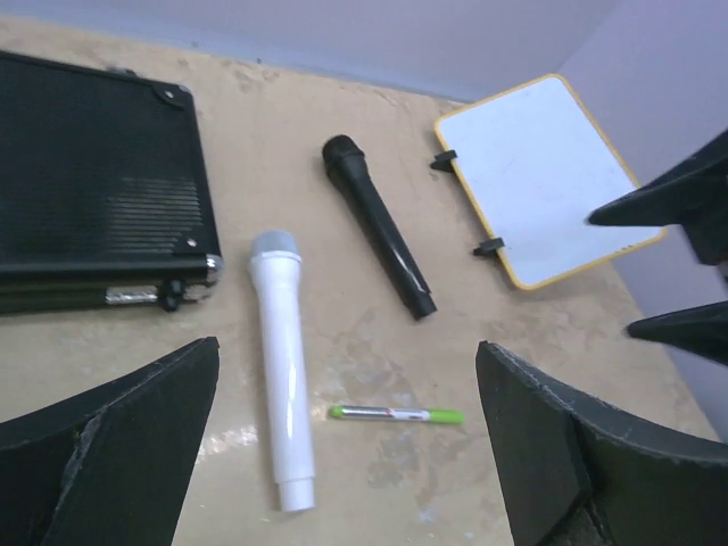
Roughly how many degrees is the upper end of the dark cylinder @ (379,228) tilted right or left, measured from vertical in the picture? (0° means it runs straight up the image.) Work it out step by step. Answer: Ends: upper (329,139); lower (427,314)
Result: 29° left.
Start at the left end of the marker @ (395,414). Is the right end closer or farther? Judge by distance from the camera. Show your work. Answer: Ends: right (463,417); left (329,411)
Axis, left to right (right, down, forward): x=0.89, y=0.17, z=0.41
Result: Farther.
